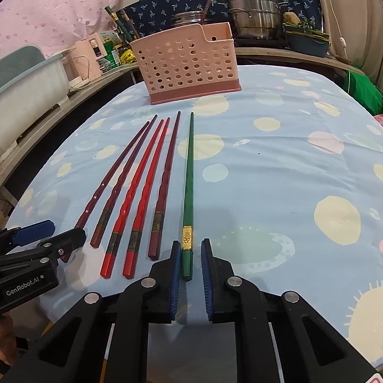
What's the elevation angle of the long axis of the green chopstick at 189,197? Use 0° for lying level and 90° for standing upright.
1 deg
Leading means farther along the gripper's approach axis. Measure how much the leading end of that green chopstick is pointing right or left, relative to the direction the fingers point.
Right by 1 deg
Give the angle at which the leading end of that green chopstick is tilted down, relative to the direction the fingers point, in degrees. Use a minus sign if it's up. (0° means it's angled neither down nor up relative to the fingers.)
-36
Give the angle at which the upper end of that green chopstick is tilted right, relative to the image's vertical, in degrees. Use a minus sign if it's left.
2
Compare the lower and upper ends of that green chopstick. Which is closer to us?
Lower
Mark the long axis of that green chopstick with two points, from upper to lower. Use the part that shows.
192,112 and 186,281
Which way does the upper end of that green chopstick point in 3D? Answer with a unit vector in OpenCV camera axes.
[0.02, -0.74, 0.67]
